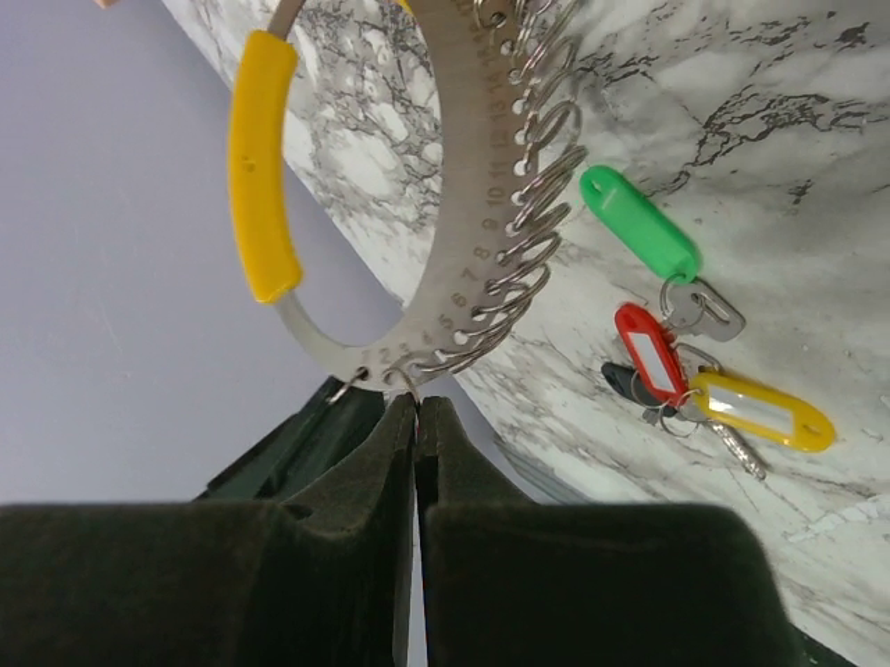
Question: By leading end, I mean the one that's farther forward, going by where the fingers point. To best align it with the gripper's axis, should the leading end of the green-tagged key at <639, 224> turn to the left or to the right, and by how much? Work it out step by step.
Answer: Ends: upper <587, 170>; lower <692, 280>
Axis, lower to upper (right, down, forward): x=-0.64, y=-0.75, z=0.16
Fingers: x=-0.01, y=-0.77, z=0.64
Result: Turn it 43 degrees to the right.

